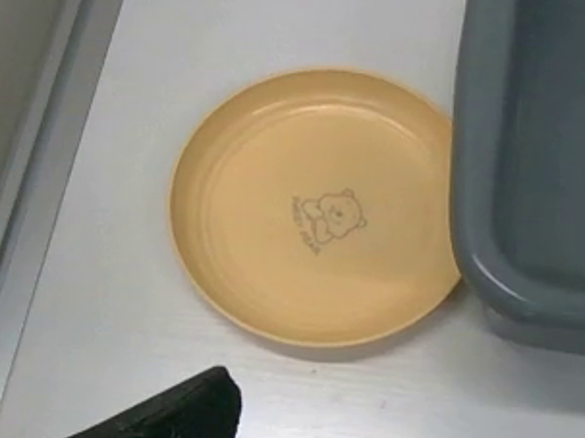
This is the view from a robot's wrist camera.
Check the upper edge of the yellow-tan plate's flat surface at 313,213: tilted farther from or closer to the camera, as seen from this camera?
Farther
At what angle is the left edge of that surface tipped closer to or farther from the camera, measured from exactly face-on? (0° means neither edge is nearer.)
4° farther
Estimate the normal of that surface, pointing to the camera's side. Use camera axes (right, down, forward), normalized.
(-0.09, -0.42, -0.90)
